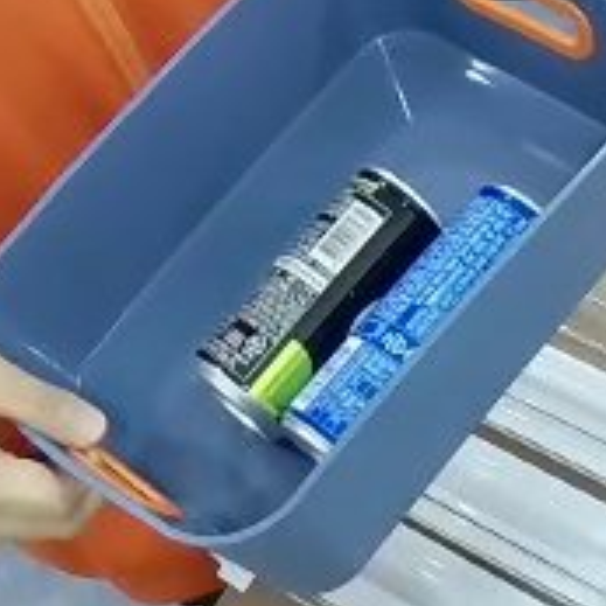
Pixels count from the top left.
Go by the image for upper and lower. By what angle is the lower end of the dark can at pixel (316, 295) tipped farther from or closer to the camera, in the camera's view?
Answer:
Closer to the camera by 7°.
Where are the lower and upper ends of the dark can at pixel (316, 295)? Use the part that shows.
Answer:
(224, 402) and (409, 189)
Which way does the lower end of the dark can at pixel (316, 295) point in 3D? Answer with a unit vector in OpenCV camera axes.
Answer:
x=-0.65, y=0.75, z=-0.11
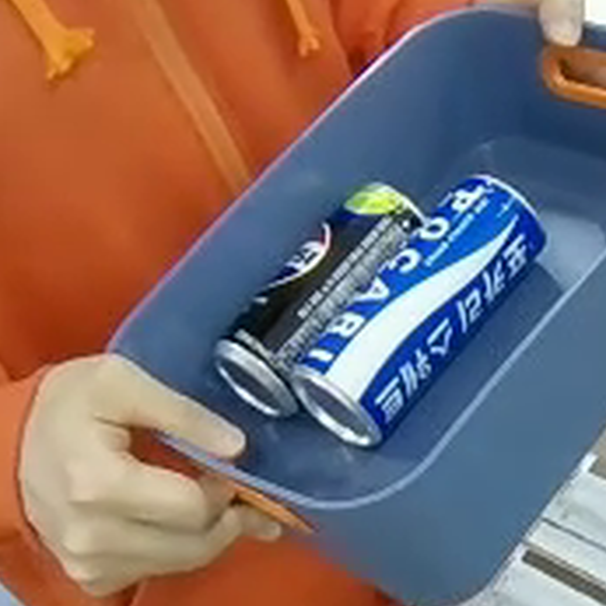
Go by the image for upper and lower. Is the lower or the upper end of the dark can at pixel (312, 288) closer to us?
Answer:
The lower end.
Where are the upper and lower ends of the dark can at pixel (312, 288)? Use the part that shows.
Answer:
(401, 192) and (226, 387)
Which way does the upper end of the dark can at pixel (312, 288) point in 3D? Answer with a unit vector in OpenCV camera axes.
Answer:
x=0.63, y=-0.71, z=0.30
